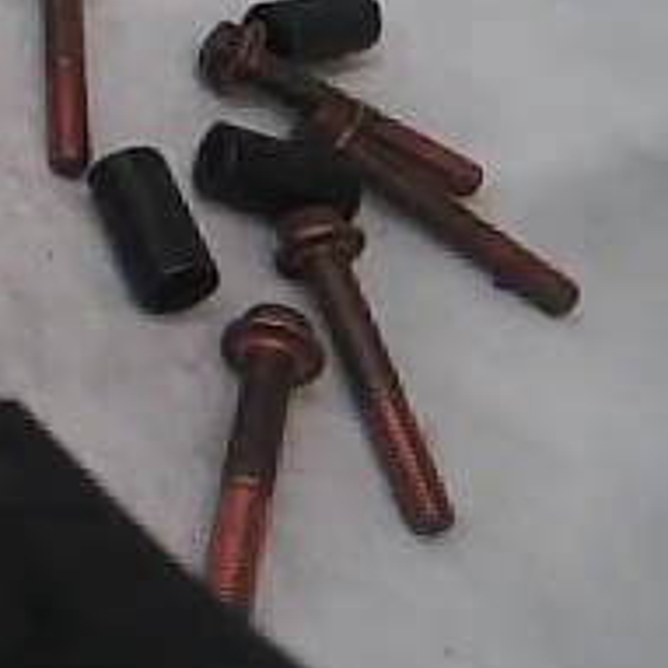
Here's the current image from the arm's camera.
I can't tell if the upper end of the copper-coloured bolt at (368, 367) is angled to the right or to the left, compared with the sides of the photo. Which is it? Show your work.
Ends: upper (305, 210); lower (436, 534)
Result: Left

